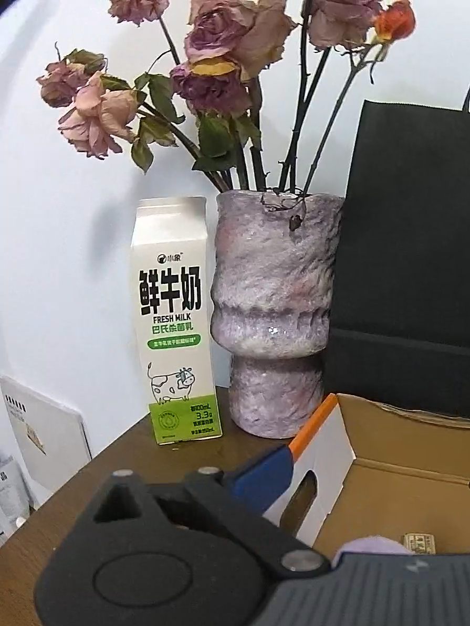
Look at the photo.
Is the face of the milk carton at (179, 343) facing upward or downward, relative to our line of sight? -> Down.
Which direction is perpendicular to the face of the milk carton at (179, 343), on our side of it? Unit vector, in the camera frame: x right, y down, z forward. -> x=0.13, y=0.25, z=-0.96
